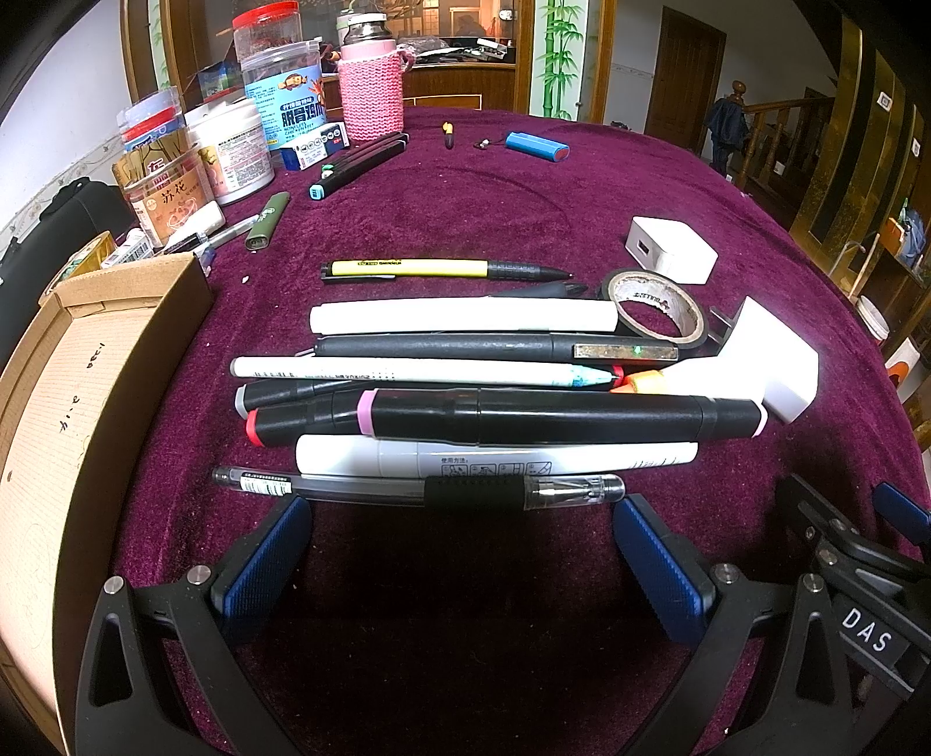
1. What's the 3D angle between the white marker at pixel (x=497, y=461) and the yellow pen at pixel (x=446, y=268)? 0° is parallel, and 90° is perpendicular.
2°
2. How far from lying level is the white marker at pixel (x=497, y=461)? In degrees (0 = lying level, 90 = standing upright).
1°
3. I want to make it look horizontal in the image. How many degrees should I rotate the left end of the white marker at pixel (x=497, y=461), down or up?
0°
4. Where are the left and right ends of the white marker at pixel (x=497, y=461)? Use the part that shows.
(x=295, y=454) and (x=698, y=452)
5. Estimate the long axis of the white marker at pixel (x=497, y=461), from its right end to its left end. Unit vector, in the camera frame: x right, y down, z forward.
(-1.00, 0.00, 0.01)
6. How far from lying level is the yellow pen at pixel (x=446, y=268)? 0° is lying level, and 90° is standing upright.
1°
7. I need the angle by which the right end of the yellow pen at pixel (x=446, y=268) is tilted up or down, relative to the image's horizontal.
1° down
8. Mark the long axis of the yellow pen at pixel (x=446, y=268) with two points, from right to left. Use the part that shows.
(x=571, y=275) and (x=320, y=271)
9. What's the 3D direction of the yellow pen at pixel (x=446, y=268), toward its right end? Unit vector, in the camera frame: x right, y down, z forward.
(1.00, 0.03, -0.01)
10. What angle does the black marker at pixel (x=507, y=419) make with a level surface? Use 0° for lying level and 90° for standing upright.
3°
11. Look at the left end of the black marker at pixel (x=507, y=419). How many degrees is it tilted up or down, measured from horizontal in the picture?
1° up
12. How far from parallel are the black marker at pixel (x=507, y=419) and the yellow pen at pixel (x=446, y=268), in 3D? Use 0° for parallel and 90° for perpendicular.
4°
